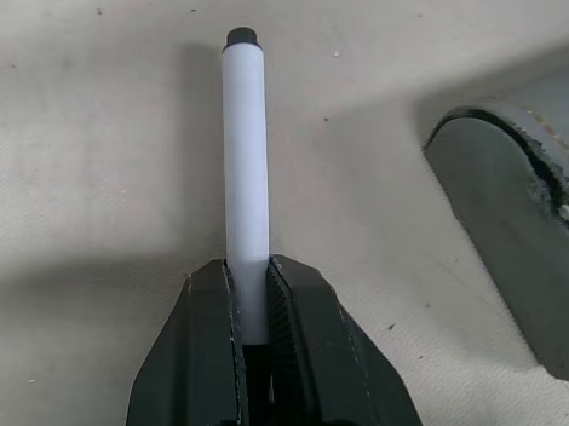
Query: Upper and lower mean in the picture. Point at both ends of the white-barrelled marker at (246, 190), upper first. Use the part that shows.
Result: (240, 28) and (252, 344)
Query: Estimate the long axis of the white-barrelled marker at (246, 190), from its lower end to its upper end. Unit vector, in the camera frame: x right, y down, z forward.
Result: x=-0.06, y=-0.95, z=0.32
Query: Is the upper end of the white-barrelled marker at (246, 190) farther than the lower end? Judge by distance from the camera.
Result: yes
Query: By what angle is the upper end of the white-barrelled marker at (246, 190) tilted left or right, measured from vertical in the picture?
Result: left by 2 deg
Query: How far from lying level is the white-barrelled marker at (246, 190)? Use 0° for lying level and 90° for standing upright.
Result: 1 deg
